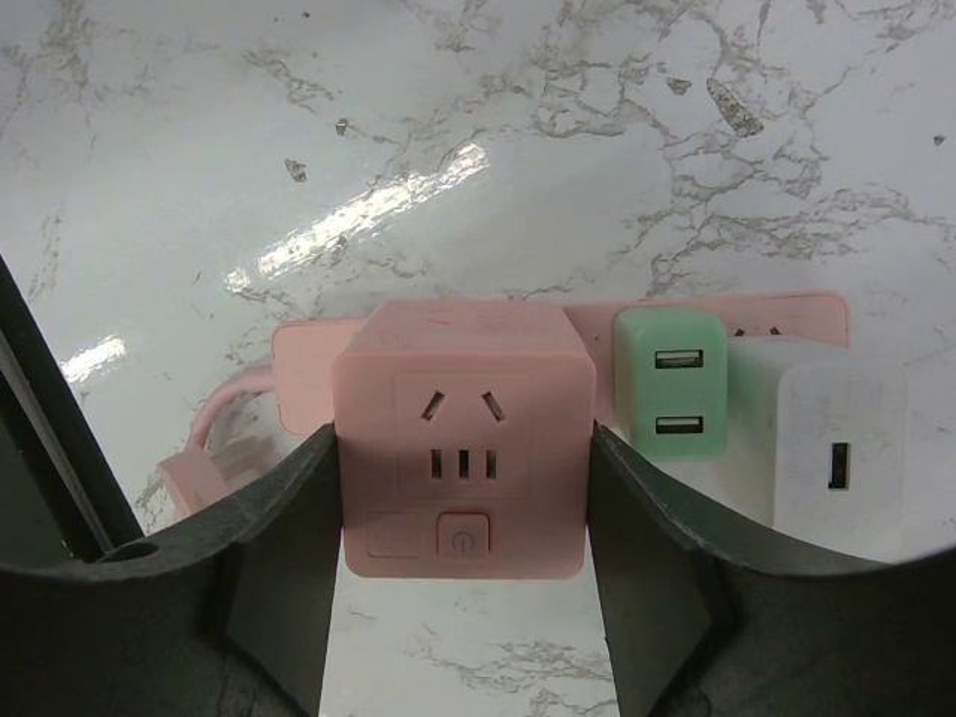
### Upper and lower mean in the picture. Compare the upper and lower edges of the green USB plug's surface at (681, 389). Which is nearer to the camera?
Upper.

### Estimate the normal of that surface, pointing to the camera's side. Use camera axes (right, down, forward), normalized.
x=-0.15, y=0.11, z=-0.98

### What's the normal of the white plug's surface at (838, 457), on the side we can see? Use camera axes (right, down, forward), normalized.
x=-0.08, y=0.16, z=-0.98

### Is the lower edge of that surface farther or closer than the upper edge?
Farther.

